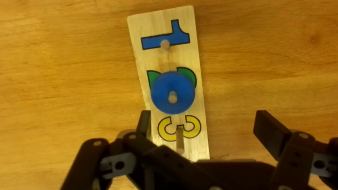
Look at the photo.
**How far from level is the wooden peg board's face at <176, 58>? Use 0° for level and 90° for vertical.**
1 deg.

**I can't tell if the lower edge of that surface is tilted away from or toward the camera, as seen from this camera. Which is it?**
Away from the camera.

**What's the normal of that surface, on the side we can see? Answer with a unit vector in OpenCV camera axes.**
(-0.01, 0.35, -0.94)

